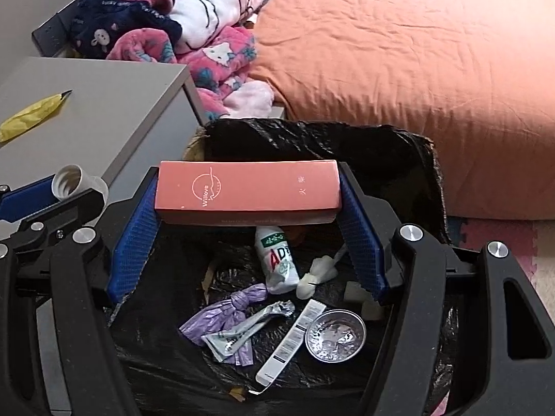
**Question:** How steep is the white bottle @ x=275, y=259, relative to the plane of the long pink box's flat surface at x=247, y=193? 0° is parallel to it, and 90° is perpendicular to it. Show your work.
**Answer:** Ends: lower x=287, y=293; upper x=264, y=224
Axis, upper to lower (right, down, forward): x=0.30, y=0.87, z=-0.40
Other normal: x=0.07, y=-0.28, z=-0.96
Result: 9°.

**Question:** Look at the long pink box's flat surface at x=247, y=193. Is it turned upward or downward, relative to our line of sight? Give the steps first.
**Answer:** Normal (right, down, forward): x=0.07, y=-0.28, z=-0.96
Result: Upward.

